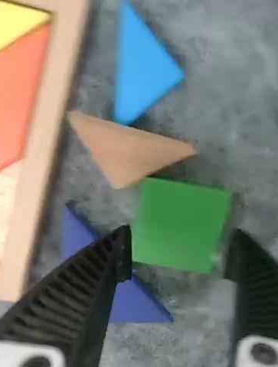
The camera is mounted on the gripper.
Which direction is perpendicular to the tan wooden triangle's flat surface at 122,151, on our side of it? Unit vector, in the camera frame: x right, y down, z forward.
(0.04, 0.52, -0.86)

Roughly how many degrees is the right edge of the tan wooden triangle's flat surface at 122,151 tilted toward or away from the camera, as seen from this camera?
0 deg.

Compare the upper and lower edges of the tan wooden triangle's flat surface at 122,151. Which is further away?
Lower.

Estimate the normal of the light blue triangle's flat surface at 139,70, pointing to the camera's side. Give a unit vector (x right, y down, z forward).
(-0.05, 0.22, -0.97)

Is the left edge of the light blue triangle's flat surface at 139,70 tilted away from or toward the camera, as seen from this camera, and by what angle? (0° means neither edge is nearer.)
3 deg away.

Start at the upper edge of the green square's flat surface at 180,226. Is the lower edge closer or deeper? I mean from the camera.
Deeper.

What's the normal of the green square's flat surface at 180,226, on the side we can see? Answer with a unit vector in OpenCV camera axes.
(0.00, 0.19, -0.98)

